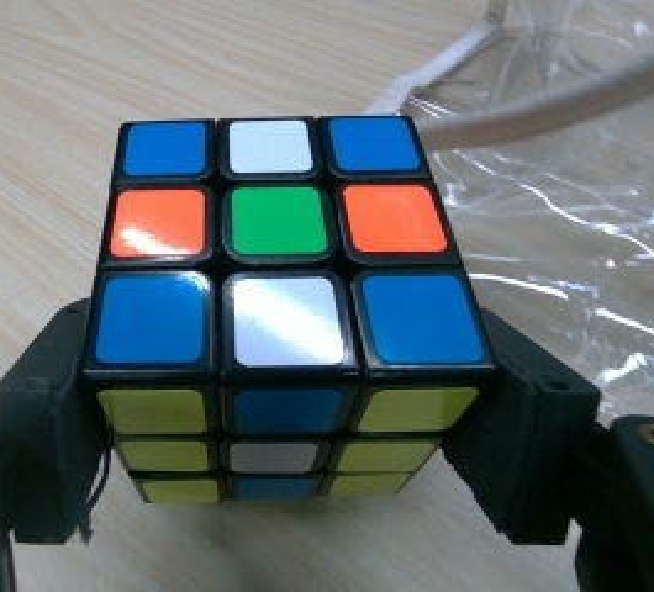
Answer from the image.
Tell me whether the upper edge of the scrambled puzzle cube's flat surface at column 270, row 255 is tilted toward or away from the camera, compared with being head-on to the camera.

Away from the camera

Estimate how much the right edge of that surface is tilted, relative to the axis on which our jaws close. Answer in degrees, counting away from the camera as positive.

-4

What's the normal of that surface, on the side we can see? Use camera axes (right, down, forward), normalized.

x=0.11, y=-0.51, z=-0.86

